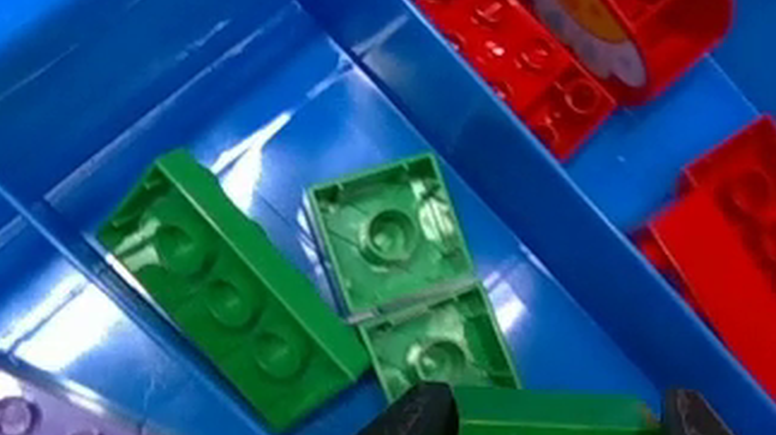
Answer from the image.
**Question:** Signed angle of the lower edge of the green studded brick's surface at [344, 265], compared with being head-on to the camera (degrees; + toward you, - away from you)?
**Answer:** 5

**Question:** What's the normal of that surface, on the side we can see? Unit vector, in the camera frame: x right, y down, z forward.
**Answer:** (0.02, -0.14, -0.99)

